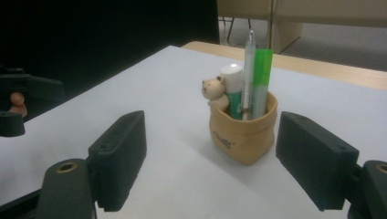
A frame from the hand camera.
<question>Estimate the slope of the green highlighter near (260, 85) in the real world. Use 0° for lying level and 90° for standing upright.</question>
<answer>61°</answer>
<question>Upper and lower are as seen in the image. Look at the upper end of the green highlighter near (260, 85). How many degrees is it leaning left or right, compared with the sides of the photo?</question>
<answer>Right by 7°</answer>
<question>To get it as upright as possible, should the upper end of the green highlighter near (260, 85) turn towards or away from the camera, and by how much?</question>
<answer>Turn it towards the camera by 29°</answer>
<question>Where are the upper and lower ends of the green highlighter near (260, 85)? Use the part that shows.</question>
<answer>(264, 49) and (256, 119)</answer>
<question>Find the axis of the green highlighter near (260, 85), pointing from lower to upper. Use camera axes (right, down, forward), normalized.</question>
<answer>[0.05, -0.98, -0.21]</answer>
